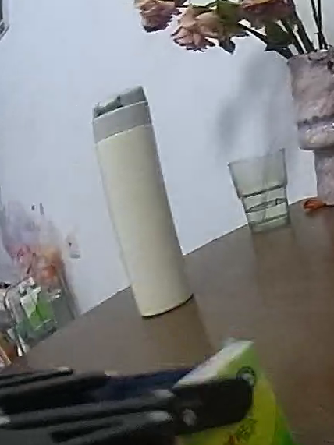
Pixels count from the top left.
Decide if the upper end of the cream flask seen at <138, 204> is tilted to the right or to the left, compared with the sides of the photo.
left
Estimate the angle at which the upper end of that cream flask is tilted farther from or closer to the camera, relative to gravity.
closer by 1 deg
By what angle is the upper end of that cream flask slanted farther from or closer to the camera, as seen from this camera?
closer by 5 deg
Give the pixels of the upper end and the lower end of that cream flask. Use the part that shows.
<118, 93> and <167, 313>
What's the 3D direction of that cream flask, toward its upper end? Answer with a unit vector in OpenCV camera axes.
(-0.28, -0.95, -0.12)
